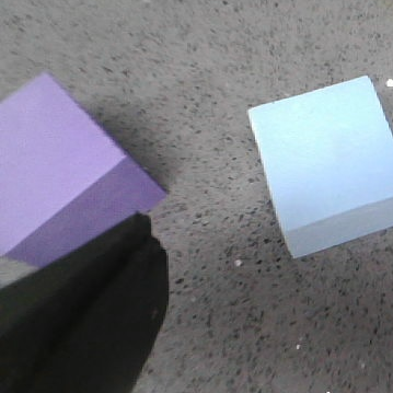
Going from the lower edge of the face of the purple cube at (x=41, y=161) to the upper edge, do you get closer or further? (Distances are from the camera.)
further

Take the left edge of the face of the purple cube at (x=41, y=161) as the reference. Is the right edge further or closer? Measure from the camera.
closer

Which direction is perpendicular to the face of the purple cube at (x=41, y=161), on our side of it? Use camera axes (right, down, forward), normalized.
x=-0.25, y=-0.29, z=-0.92

